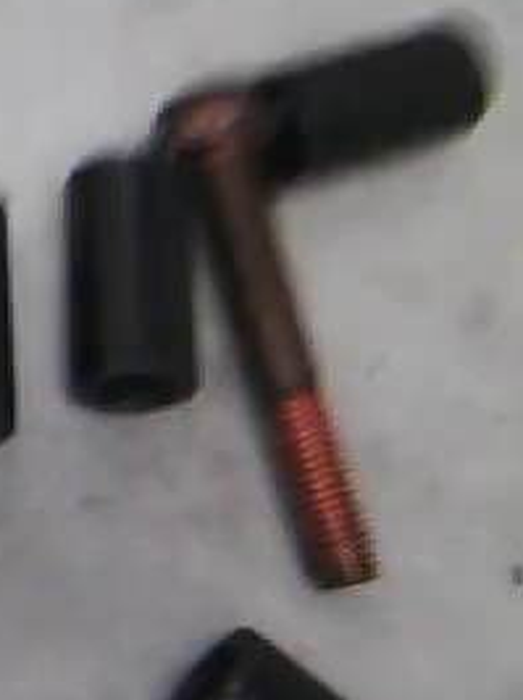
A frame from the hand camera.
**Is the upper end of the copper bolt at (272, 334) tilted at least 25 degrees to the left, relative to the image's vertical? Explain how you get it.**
Ends: upper (205, 92); lower (343, 586)
Result: no

